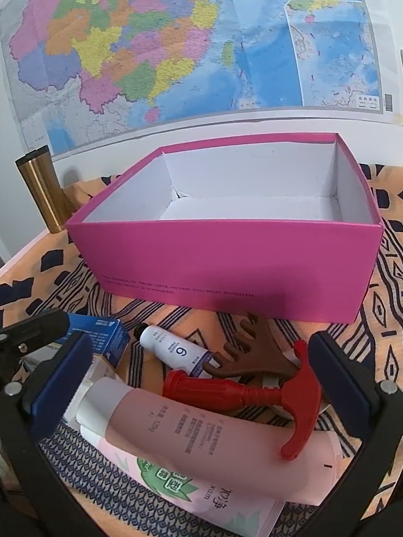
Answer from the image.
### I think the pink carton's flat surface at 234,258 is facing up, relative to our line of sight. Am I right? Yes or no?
no

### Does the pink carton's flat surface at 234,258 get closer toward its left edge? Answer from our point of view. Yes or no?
no

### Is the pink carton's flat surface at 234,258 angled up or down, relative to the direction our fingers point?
down

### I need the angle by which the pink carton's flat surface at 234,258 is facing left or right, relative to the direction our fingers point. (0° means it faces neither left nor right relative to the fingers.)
22 degrees left

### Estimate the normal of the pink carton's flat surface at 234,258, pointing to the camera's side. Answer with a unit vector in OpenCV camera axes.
(-0.33, 0.68, -0.66)

